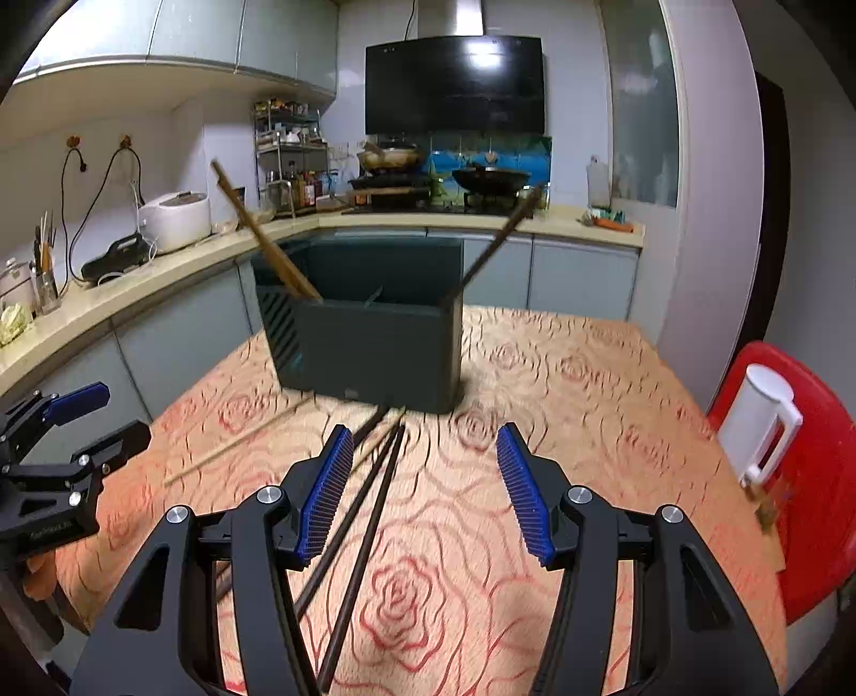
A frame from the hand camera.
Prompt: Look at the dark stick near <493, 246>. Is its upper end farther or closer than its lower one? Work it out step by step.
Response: Ends: upper <542, 187>; lower <444, 306>
Axis, lower to upper (right, down, forward): [0.45, -0.52, -0.73]
Result: Closer

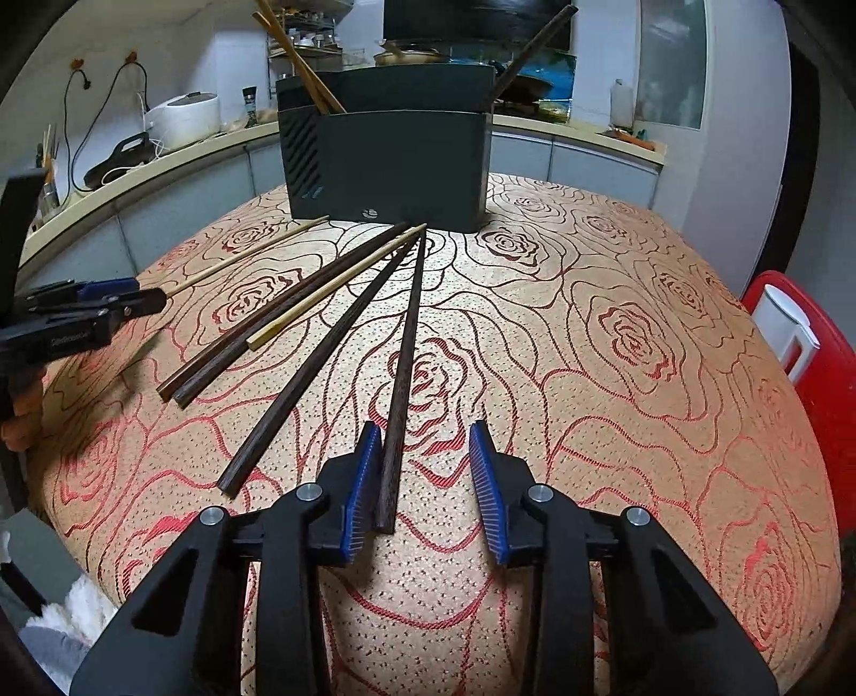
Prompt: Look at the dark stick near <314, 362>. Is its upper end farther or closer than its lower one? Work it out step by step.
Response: Ends: upper <416, 237>; lower <225, 494>
Axis, lower to upper (right, down, forward): [0.30, -0.64, 0.71]
Result: Farther

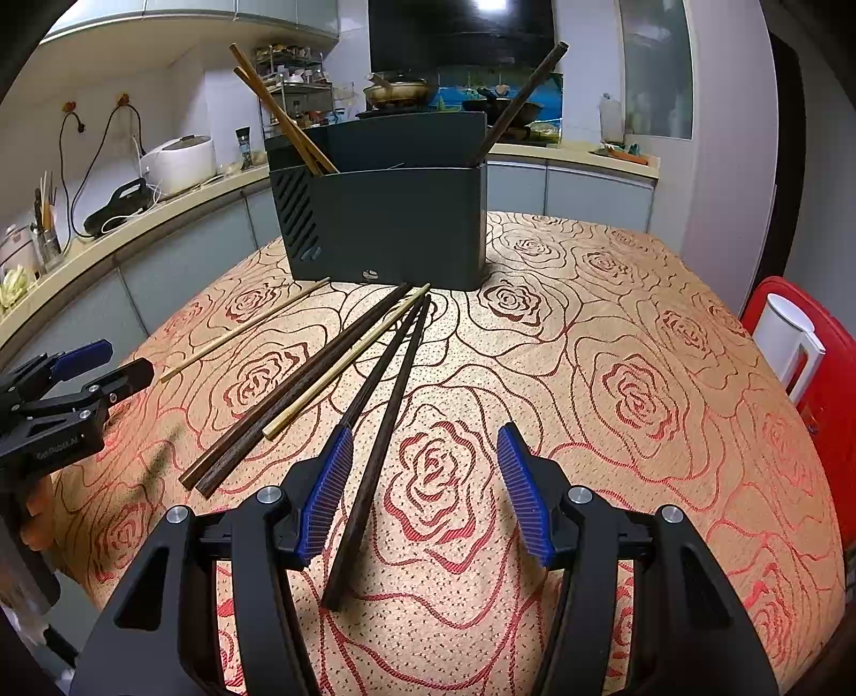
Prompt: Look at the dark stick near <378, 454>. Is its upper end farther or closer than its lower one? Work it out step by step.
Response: Ends: upper <430, 295>; lower <329, 610>
Axis, lower to upper (right, down, forward): [0.16, -0.60, 0.78]
Result: Farther

